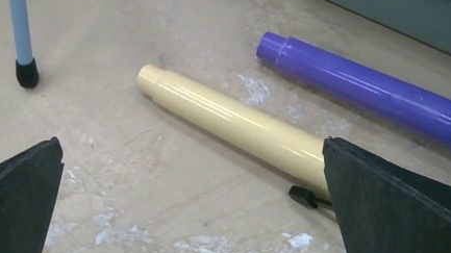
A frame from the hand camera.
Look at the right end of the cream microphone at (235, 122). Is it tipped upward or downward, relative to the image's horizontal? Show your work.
Ends: right (339, 175); left (139, 72)
Result: downward
